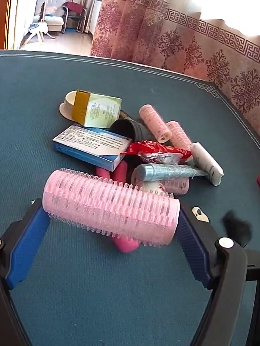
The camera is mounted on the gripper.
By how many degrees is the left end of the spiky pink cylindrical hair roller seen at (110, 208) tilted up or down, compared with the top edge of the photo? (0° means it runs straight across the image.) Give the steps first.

Ends: left (44, 185); right (176, 227)
Result: 18° up.

